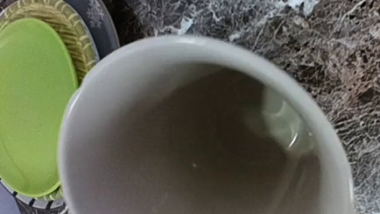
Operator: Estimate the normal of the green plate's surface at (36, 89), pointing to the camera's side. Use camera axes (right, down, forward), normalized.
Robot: [-0.36, 0.11, -0.93]
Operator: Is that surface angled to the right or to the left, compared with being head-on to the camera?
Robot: Left.
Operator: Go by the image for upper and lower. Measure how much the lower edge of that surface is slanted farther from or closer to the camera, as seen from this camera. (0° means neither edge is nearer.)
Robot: Farther by 4°.
